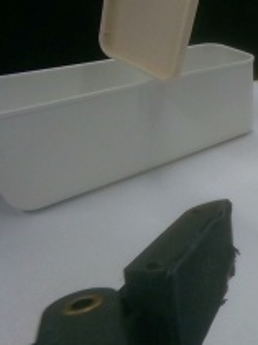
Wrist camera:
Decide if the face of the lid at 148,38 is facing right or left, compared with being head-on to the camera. left
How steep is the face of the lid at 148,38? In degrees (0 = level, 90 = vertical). 68°
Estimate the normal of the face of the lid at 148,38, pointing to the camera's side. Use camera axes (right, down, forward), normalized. (-0.75, 0.13, -0.64)
